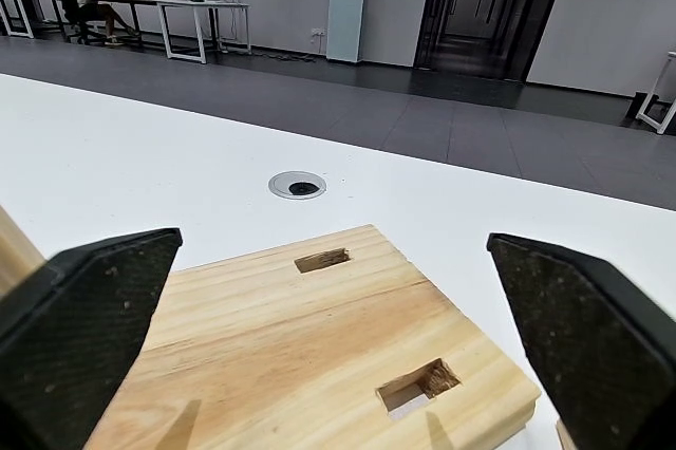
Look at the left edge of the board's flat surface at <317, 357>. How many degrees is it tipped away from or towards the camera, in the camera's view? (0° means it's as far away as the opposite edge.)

1° towards

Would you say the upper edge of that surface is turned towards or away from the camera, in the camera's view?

away

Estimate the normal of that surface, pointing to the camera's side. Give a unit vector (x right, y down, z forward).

[0.06, -0.81, -0.59]

